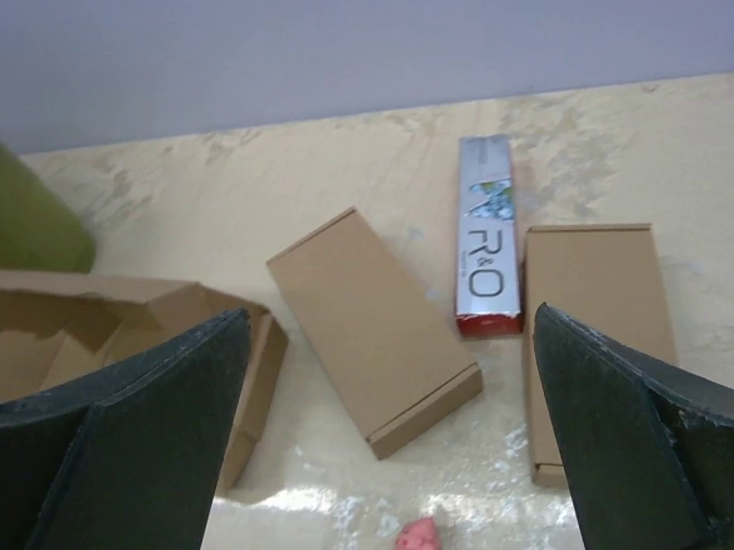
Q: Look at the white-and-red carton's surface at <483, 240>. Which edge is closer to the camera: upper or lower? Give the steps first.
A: Normal (right, down, forward): [-0.24, -0.49, -0.84]
Result: the lower edge
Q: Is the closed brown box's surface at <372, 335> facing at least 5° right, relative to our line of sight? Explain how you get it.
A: Normal (right, down, forward): [-0.25, -0.49, -0.83]
Result: no
